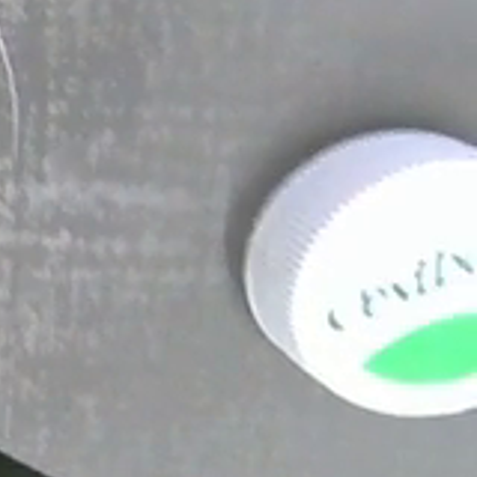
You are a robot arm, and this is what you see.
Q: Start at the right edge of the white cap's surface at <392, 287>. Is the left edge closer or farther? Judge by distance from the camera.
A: closer
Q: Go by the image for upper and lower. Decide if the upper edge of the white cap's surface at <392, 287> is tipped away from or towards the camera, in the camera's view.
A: towards
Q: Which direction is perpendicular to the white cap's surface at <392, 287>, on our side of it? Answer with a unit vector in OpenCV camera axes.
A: [0.34, 0.25, -0.91]
